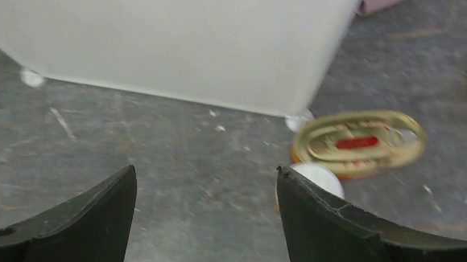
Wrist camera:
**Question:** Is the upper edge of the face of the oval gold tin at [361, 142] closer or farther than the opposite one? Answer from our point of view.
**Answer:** Farther.

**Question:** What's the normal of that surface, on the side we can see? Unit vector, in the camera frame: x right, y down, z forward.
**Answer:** (-0.03, -0.34, -0.94)

